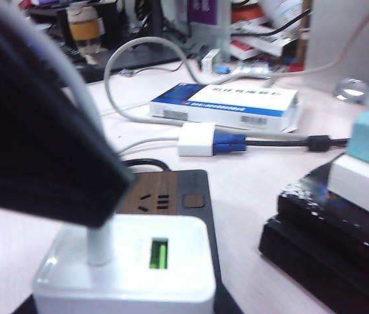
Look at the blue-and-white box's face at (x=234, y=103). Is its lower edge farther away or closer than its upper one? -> closer
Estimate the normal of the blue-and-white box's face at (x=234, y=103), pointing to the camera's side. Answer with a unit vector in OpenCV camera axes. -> [-0.07, -0.85, -0.53]
